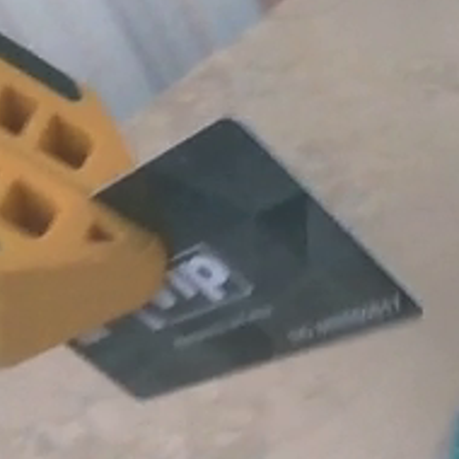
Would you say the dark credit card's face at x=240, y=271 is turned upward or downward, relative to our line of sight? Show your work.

Normal (right, down, forward): x=-0.26, y=0.70, z=-0.66
Result: Down.

